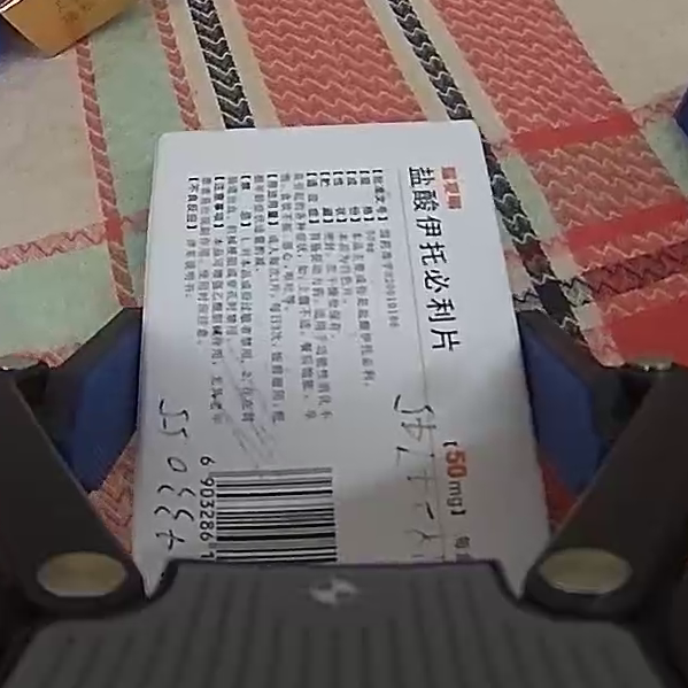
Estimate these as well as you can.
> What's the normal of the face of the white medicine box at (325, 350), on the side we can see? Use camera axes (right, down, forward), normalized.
[-0.01, -0.38, -0.93]
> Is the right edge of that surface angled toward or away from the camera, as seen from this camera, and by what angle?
Toward by 1 degree
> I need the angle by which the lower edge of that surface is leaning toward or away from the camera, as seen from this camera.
Toward by 22 degrees
